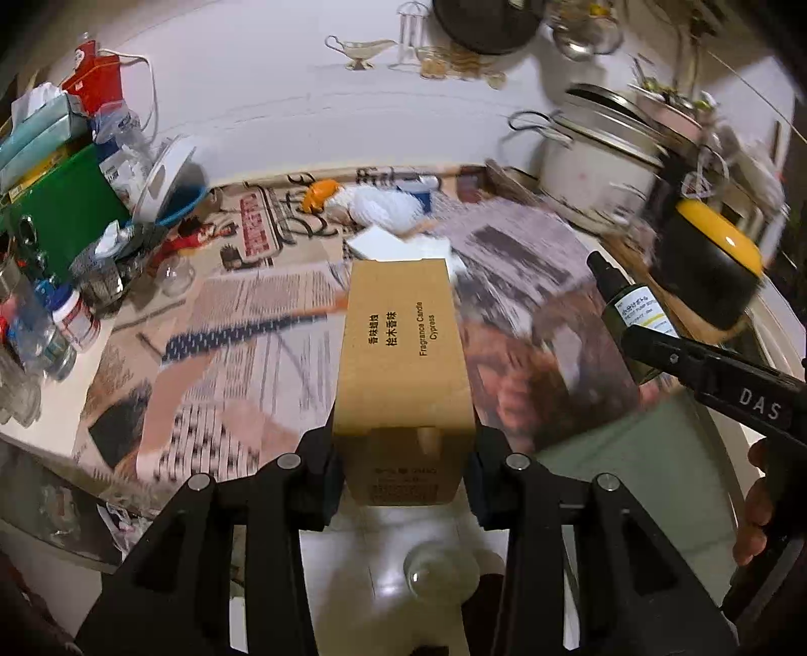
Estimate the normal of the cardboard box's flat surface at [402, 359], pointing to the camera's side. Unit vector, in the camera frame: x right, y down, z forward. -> x=-0.01, y=-0.67, z=-0.75
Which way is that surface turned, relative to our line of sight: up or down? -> Up.
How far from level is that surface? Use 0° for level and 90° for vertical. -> 4 degrees.
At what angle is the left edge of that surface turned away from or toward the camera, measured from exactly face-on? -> 1 degree away from the camera.
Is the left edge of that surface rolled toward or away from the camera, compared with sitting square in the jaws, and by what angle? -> 1 degree away from the camera.
